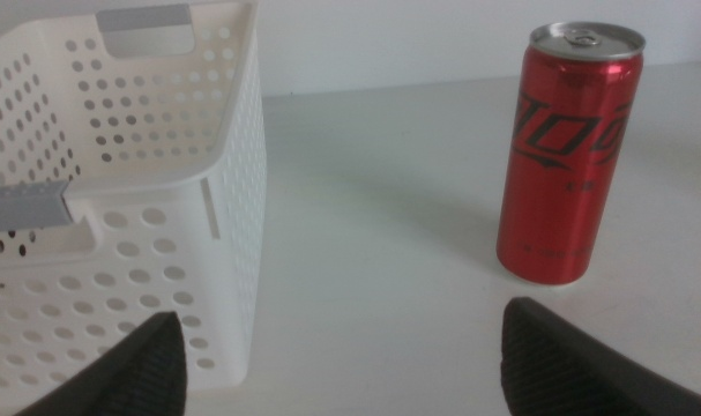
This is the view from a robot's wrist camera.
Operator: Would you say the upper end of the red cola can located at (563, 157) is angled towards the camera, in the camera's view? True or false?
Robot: True.
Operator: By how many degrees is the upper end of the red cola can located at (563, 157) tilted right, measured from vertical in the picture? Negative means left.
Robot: 11
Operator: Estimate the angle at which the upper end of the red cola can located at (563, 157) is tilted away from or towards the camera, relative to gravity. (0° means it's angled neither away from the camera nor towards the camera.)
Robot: 2 deg towards the camera.
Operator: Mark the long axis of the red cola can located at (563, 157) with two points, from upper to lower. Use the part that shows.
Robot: (590, 23) and (538, 282)
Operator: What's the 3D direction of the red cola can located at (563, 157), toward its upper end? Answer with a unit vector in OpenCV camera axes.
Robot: x=-0.07, y=-0.81, z=-0.59
